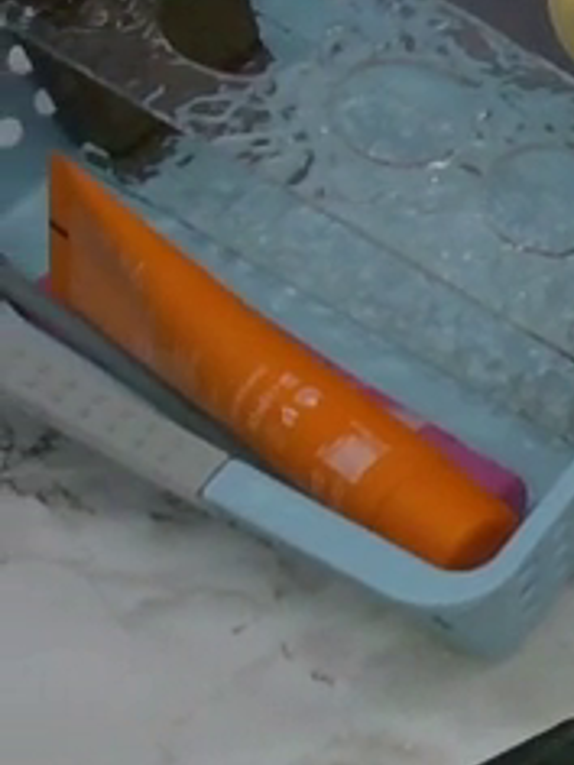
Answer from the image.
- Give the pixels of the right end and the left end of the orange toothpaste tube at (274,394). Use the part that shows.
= (487,560) and (12,191)
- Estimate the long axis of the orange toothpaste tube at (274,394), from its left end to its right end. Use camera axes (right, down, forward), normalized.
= (0.61, 0.53, -0.58)
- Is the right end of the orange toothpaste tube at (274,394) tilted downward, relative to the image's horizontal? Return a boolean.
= True
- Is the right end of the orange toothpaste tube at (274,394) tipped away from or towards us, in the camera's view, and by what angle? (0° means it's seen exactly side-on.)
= 37 degrees towards us
